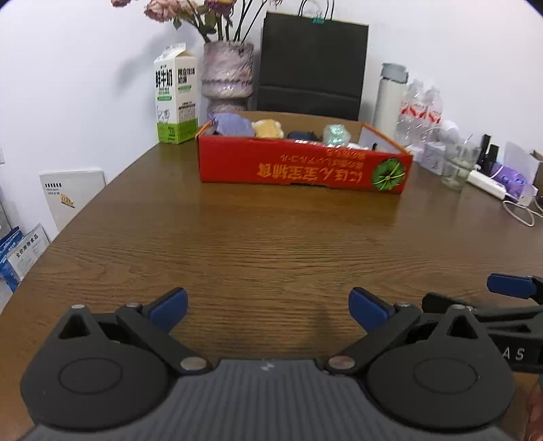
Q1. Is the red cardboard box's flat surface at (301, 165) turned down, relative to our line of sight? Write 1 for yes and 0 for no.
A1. 1

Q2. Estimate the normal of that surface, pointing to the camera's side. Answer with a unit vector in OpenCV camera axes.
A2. x=0.02, y=0.60, z=-0.80

